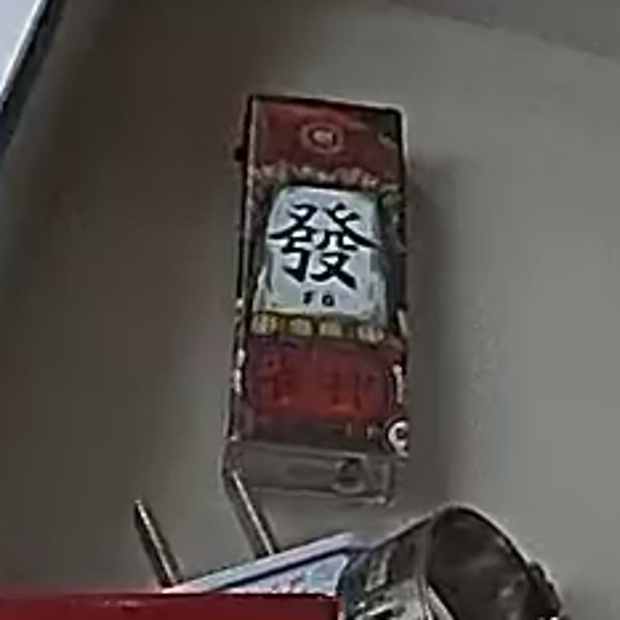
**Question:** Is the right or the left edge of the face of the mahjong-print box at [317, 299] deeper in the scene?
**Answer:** Right.

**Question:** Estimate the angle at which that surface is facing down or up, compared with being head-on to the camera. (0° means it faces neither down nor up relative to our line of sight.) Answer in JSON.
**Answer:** {"direction": "up", "degrees": 39}

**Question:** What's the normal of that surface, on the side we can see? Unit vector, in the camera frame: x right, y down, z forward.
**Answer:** x=0.14, y=-0.62, z=-0.77

